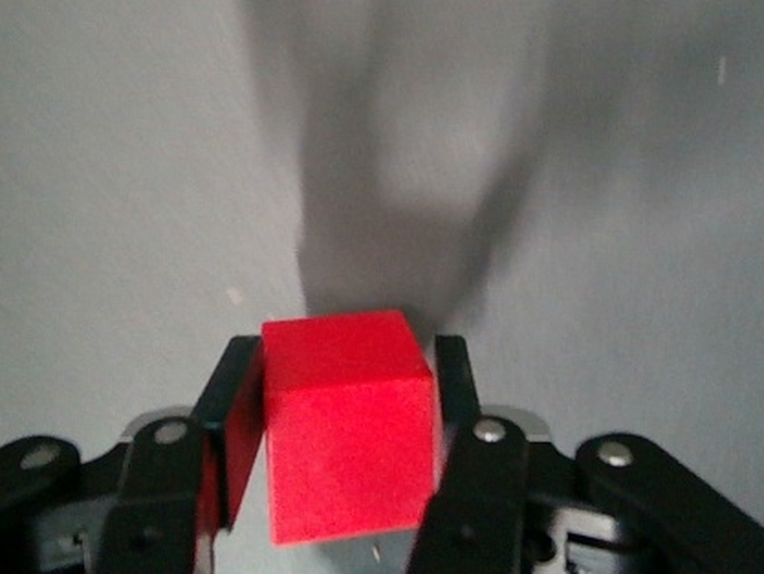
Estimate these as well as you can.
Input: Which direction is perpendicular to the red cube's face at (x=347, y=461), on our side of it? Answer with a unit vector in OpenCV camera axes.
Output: [0.17, 0.30, -0.94]
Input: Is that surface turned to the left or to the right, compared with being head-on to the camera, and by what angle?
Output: 9 degrees to the right
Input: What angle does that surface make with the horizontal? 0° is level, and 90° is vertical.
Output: 24 degrees
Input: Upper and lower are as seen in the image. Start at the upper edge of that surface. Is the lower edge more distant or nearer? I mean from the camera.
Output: more distant
